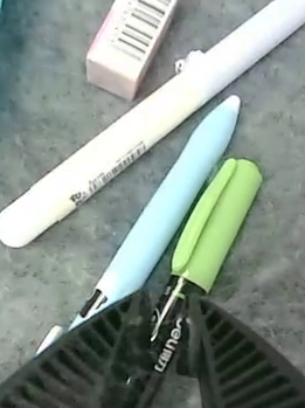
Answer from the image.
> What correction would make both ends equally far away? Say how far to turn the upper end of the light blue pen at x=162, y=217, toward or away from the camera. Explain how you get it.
Ends: upper x=239, y=98; lower x=84, y=336
Axis, lower to upper (right, down, forward): (0.52, -0.79, 0.32)
Result: turn it 20 deg toward the camera
